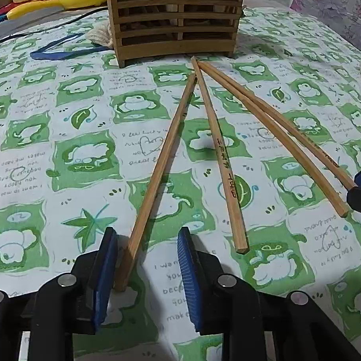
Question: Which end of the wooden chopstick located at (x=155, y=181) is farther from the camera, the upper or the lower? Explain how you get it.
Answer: Ends: upper (x=193, y=72); lower (x=116, y=290)
Axis, lower to upper (right, down, forward): (0.22, -0.78, 0.58)
Result: Upper.

